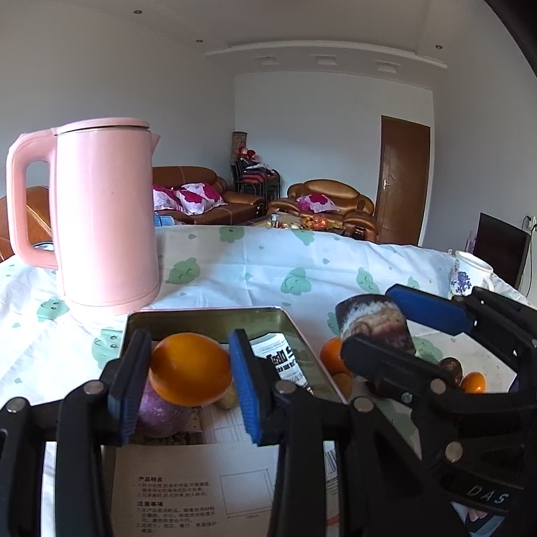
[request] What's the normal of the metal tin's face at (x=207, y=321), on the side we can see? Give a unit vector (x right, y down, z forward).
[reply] x=0.30, y=0.39, z=-0.87
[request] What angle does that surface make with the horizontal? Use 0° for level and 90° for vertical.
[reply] 89 deg.
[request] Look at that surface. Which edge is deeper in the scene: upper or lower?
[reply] Lower.
